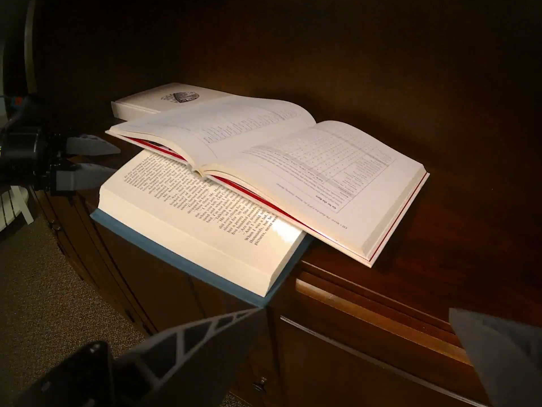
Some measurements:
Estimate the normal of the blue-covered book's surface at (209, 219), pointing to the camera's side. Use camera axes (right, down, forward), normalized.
[-0.17, -0.63, -0.75]
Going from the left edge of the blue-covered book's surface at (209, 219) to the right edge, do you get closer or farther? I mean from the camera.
closer
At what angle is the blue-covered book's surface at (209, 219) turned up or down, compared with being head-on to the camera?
up by 39 degrees
